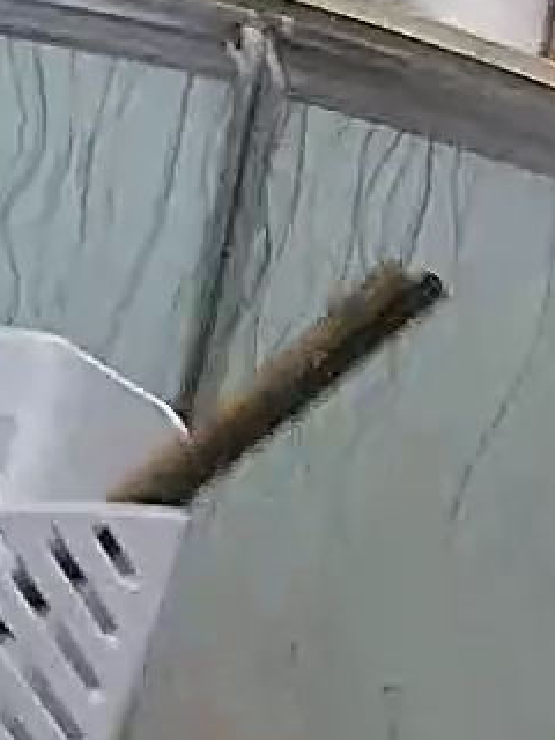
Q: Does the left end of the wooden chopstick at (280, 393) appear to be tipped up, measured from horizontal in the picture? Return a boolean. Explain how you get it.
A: Ends: left (126, 519); right (431, 266)
Result: false
